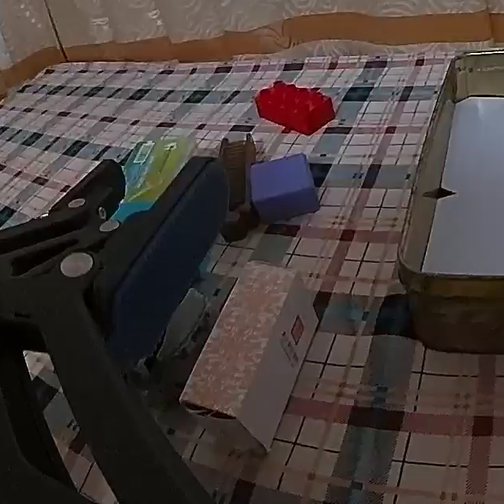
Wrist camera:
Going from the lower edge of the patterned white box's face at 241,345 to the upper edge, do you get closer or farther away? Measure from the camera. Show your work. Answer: Normal (right, down, forward): (-0.26, -0.69, -0.67)
Result: farther away
